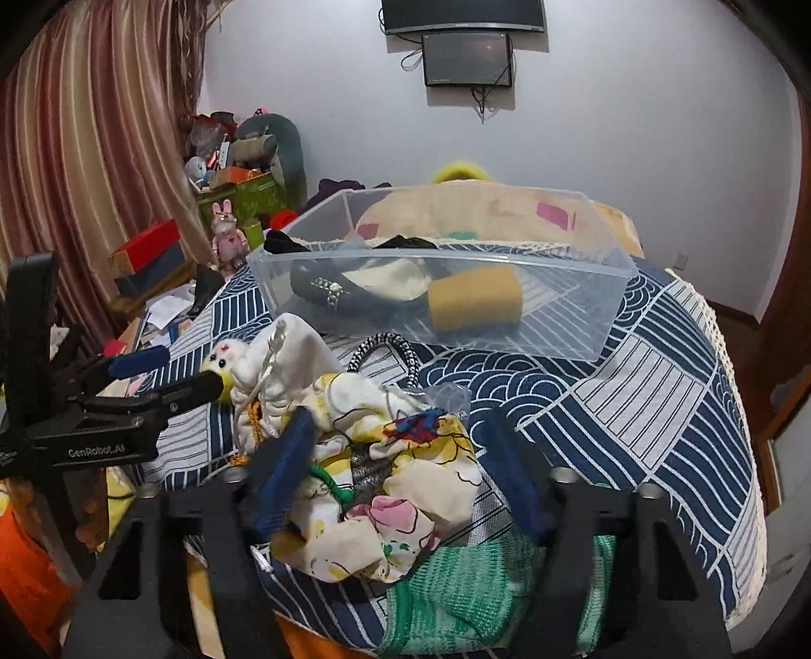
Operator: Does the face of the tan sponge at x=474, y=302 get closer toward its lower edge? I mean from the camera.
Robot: no
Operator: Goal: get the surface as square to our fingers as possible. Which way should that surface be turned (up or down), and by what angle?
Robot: turn it 32 degrees up
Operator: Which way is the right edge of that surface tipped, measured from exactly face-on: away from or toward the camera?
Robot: toward
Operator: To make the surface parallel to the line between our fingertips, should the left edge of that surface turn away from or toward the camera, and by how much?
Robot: turn it 17 degrees toward the camera
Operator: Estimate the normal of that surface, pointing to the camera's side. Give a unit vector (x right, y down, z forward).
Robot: (-0.28, 0.68, -0.68)
